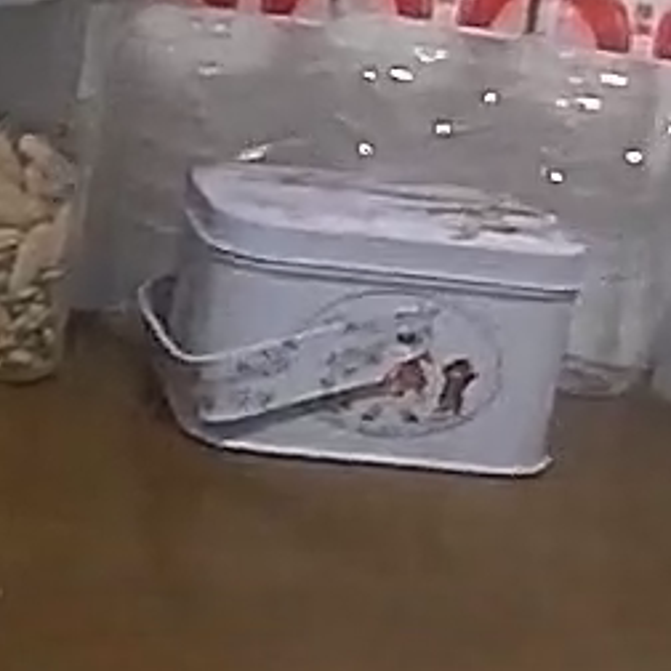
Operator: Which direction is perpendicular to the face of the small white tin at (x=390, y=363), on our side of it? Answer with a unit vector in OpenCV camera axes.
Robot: [0.25, 0.24, -0.94]
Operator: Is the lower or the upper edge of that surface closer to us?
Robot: upper
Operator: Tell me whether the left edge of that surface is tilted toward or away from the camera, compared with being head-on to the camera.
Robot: toward
